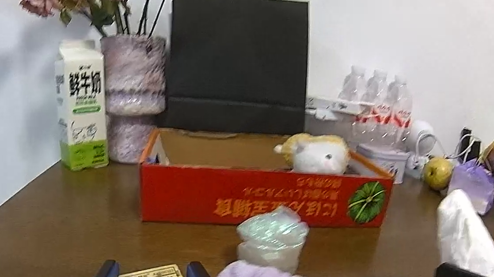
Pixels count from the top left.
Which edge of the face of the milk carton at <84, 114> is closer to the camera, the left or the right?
Left.

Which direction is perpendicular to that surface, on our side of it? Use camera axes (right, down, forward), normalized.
(0.71, 0.18, -0.68)

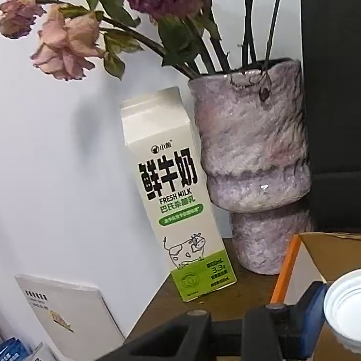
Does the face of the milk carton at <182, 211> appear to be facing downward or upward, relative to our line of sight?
Down.

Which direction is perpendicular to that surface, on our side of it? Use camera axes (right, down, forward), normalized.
(0.12, 0.27, -0.96)

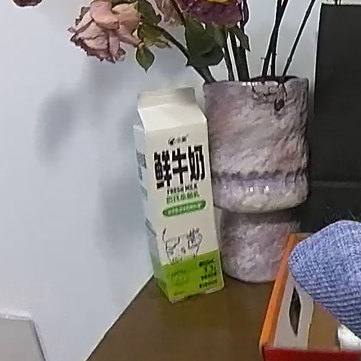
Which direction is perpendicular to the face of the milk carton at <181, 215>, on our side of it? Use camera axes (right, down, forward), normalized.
(0.26, 0.19, -0.95)

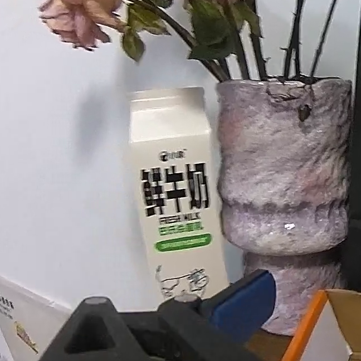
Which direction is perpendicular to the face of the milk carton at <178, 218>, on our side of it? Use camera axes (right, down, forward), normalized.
(0.03, 0.20, -0.98)

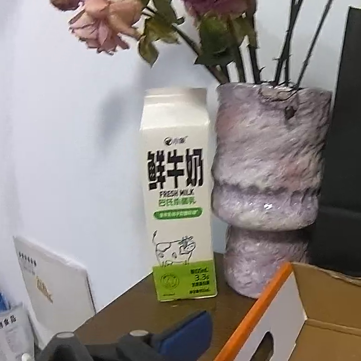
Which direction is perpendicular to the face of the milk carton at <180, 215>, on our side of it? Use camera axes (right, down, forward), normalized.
(0.00, 0.23, -0.97)

